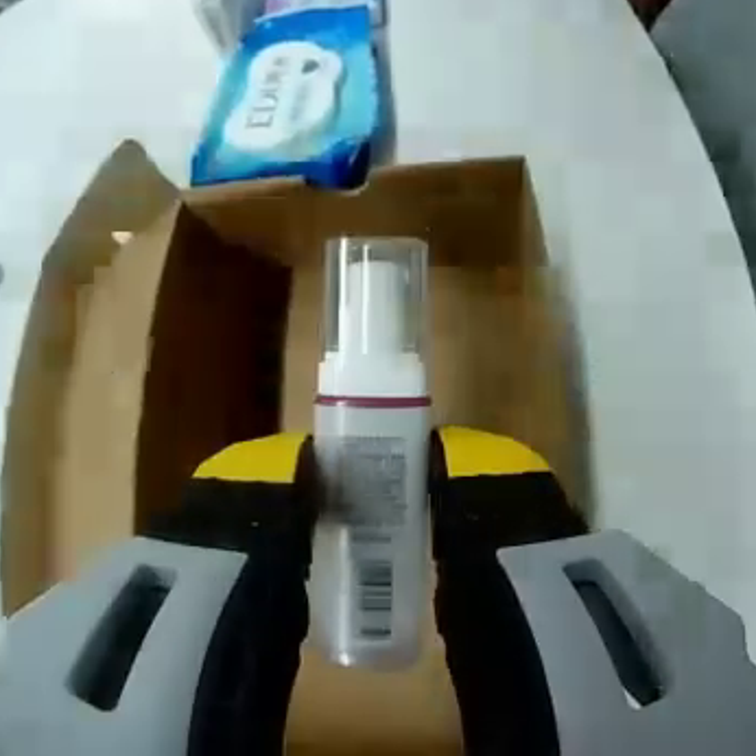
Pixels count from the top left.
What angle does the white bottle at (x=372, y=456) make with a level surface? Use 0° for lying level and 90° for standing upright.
5 deg
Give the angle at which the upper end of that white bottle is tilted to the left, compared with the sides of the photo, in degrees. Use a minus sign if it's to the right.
-1
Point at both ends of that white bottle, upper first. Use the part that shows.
(x=375, y=238) and (x=369, y=667)
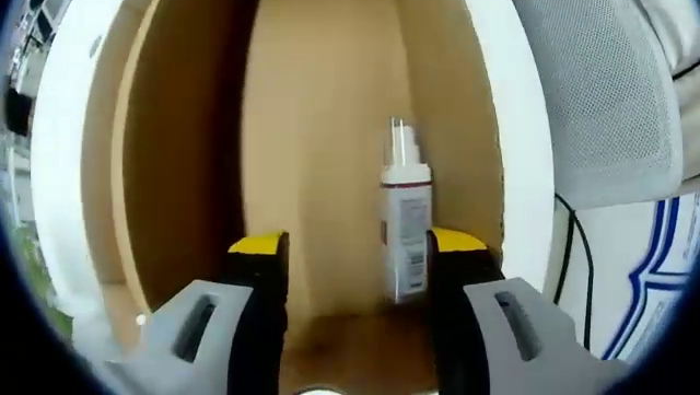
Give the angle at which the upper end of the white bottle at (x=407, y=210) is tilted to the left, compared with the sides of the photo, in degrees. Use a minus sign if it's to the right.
1
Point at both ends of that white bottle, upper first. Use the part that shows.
(x=403, y=117) and (x=405, y=302)
